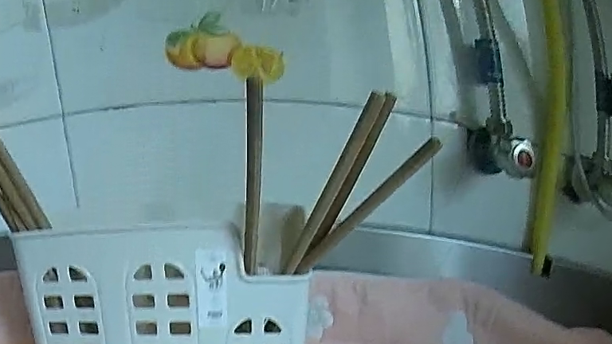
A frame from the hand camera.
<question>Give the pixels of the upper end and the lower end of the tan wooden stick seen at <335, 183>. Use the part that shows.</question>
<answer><379, 92> and <286, 274></answer>
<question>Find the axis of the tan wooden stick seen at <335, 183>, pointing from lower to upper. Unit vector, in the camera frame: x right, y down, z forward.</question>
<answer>(0.42, -0.84, -0.36)</answer>
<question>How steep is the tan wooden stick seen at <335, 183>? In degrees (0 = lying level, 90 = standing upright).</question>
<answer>61°</answer>
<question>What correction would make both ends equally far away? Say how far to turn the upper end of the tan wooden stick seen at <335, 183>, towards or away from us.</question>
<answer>turn it away from us by 21°</answer>
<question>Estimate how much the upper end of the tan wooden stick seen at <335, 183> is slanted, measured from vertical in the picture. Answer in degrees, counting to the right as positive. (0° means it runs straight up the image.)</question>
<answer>27</answer>
